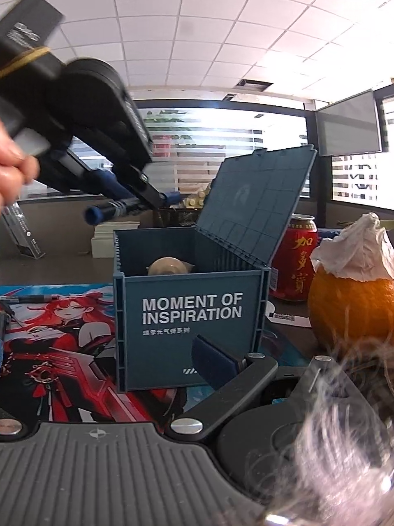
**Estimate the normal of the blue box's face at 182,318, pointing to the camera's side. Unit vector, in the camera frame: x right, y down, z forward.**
[0.24, 0.25, -0.94]

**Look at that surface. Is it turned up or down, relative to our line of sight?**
Down

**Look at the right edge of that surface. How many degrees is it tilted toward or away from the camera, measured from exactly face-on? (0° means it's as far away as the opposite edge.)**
Away by 12 deg

